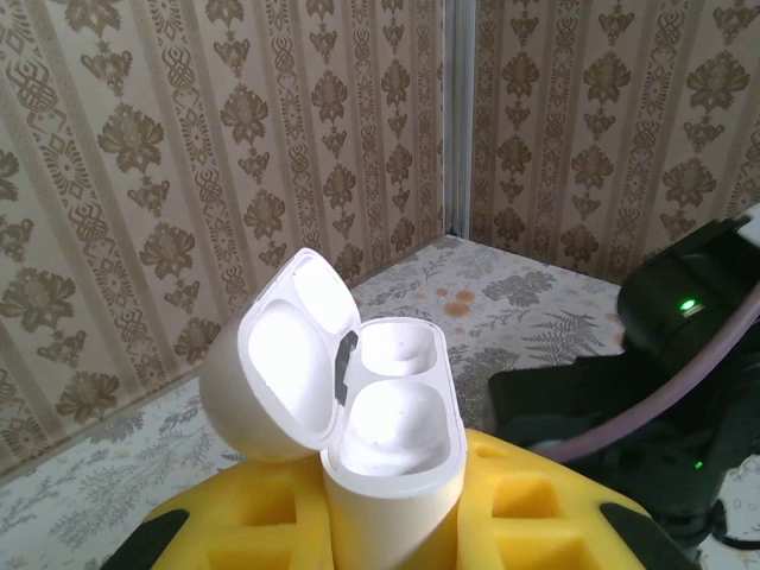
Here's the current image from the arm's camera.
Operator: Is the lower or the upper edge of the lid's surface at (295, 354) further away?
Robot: Upper.
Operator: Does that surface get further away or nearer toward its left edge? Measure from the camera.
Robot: Nearer.
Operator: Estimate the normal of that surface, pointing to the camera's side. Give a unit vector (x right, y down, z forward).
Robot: [0.81, -0.54, -0.22]
